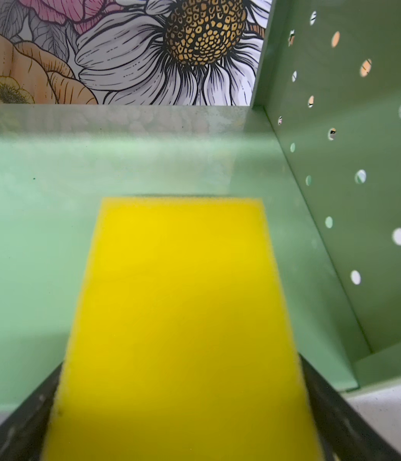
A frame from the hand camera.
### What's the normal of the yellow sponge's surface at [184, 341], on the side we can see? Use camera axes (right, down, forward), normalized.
(0.08, -0.61, -0.79)

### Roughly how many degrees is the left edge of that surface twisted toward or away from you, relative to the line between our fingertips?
2° toward

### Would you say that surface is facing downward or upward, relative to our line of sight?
up

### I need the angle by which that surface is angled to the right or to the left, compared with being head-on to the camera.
2° right

